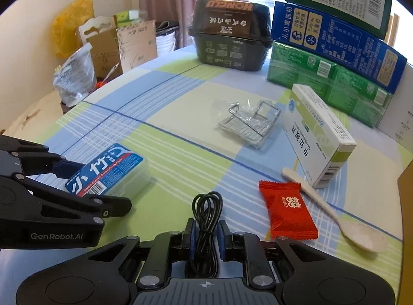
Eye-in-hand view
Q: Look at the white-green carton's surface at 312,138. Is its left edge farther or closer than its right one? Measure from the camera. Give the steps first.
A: Normal (right, down, forward): (-1.00, 0.01, -0.07)
Result: Farther.
